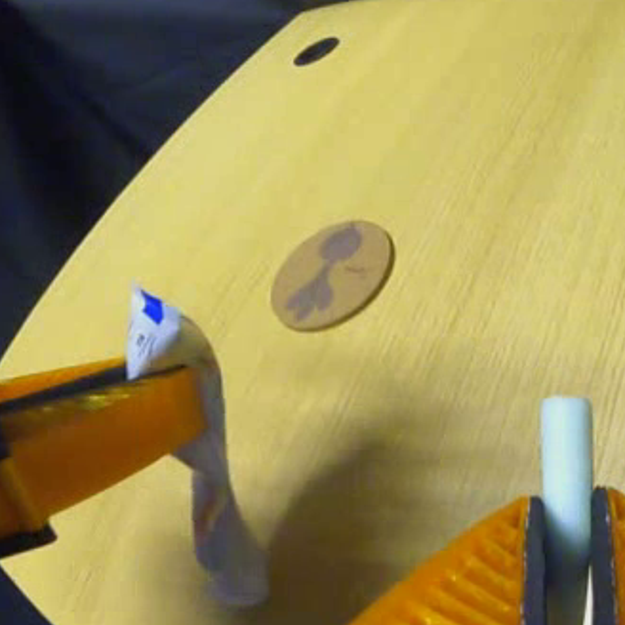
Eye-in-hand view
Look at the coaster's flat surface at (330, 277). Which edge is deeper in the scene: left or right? The left edge.
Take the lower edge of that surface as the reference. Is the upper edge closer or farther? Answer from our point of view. Farther.
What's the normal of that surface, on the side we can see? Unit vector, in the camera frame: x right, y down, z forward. [-0.53, -0.53, -0.67]
